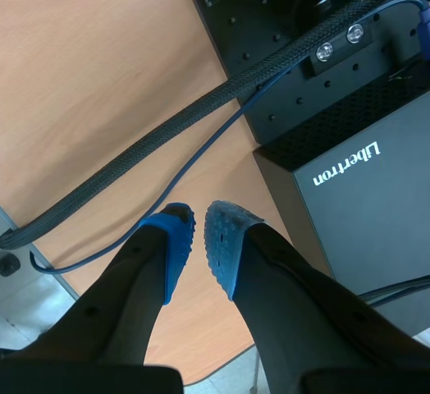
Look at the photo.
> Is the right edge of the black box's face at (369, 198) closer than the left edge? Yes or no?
no
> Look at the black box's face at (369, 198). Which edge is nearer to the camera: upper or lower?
upper
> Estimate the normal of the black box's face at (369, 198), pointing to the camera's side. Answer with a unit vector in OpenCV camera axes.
x=0.30, y=0.31, z=-0.90
